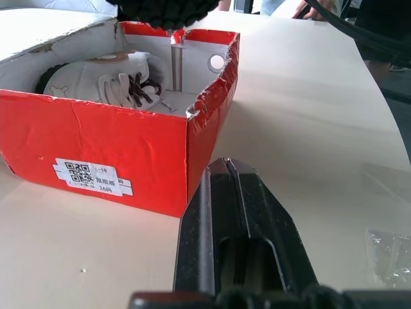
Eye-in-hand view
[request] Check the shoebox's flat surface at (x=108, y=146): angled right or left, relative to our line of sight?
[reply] left
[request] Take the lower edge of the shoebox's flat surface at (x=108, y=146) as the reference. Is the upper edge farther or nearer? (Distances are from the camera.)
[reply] nearer
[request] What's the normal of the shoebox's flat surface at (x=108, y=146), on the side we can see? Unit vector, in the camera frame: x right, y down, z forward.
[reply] [-0.25, 0.58, -0.78]
